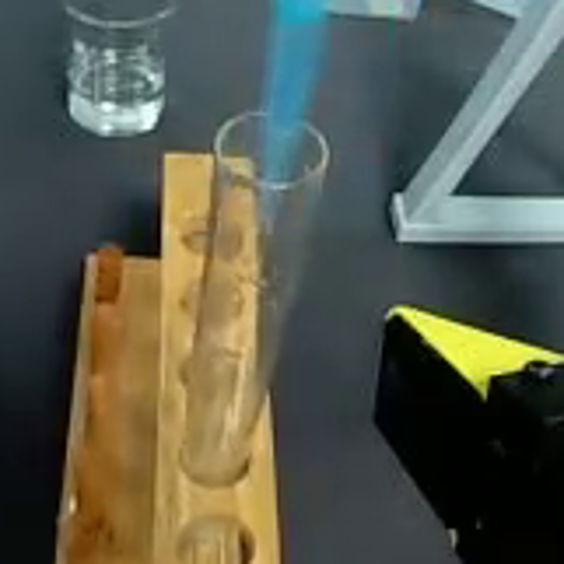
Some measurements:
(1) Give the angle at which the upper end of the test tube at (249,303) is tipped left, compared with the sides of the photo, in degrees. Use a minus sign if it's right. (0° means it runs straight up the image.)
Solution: -15
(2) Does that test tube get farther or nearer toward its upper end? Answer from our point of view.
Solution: Nearer.
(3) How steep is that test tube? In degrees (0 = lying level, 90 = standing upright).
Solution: 89°.
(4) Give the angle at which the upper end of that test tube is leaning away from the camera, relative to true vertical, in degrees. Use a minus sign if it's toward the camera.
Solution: 1
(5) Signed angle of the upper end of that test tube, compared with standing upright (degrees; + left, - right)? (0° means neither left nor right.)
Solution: 0
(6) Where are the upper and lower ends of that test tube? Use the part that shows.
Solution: (292,120) and (198,483)
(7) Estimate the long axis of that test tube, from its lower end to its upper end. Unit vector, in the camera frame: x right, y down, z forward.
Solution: (0.17, -0.62, -0.76)
